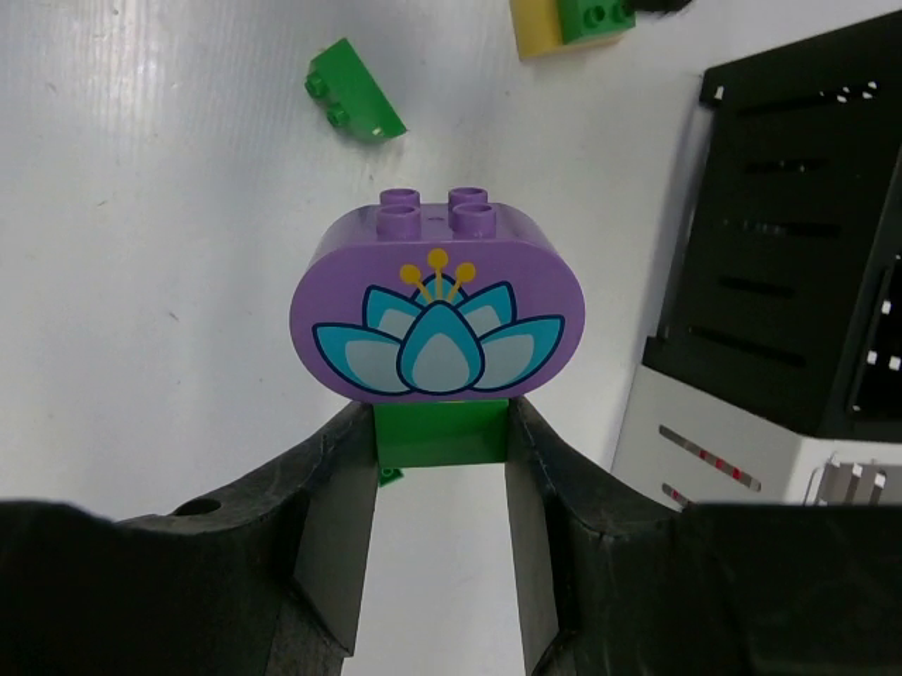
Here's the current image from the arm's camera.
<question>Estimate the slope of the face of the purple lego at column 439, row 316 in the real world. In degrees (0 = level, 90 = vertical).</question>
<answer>19 degrees</answer>
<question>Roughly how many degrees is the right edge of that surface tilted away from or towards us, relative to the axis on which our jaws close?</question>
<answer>6 degrees away</answer>
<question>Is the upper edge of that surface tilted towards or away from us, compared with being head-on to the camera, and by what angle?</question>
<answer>25 degrees towards</answer>
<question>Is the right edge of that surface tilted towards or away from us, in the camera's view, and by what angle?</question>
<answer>3 degrees away</answer>
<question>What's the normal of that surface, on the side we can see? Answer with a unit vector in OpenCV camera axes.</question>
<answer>[0.07, 0.46, -0.88]</answer>
